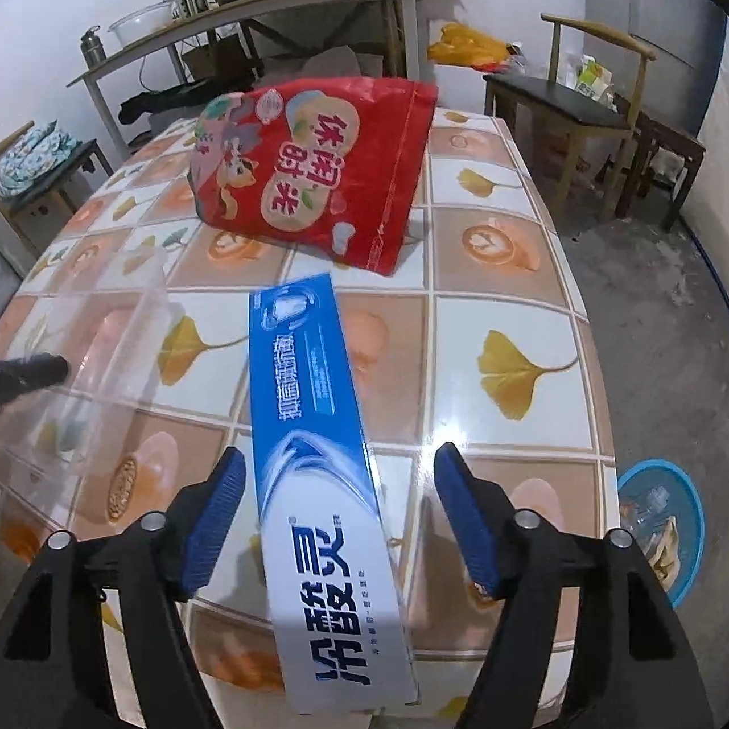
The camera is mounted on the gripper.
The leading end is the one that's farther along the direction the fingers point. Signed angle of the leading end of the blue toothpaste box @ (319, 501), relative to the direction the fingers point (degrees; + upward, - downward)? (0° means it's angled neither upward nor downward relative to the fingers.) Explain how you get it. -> Ends: upper (283, 279); lower (365, 714)
Axis, lower to upper (right, down, forward): x=-0.23, y=-0.83, z=0.51
Fingers: x=-0.08, y=-0.25, z=0.96
Result: 43
